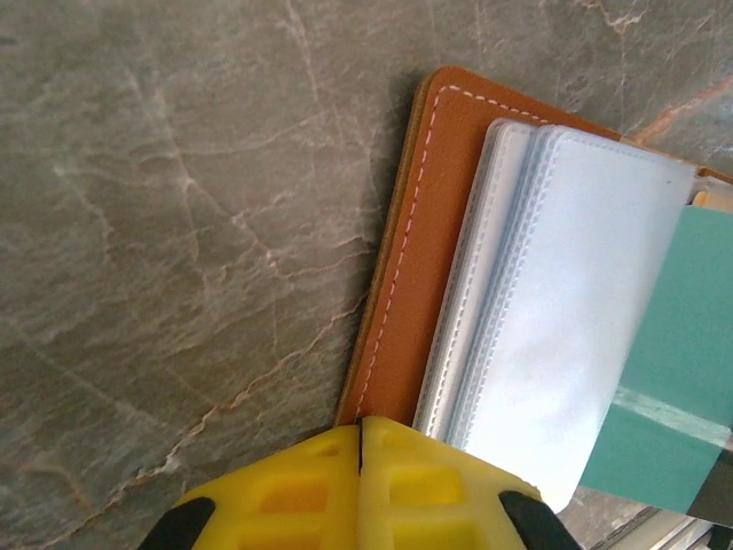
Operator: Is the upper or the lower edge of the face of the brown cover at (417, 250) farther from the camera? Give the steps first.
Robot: Normal (right, down, forward): (0.39, 0.34, -0.86)
Result: The lower edge
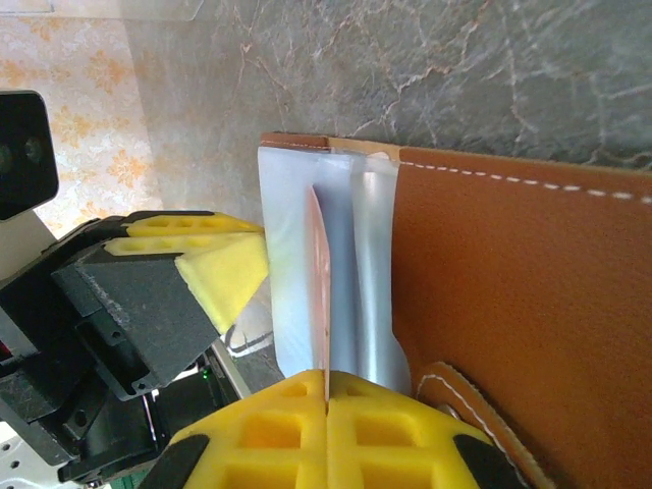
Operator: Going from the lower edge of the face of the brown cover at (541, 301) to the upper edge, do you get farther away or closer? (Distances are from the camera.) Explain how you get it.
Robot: Normal (right, down, forward): (-0.86, 0.15, -0.48)
Result: Closer
